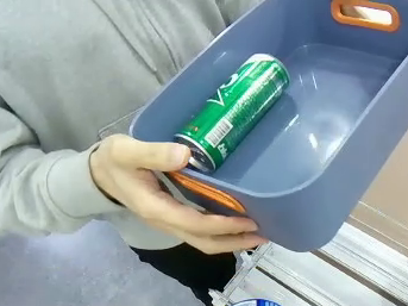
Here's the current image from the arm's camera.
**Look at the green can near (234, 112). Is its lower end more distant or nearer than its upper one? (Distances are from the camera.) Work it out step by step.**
Ends: lower (190, 164); upper (279, 61)
Axis, upper to lower (right, down, forward): (-0.59, 0.73, -0.35)
Result: nearer

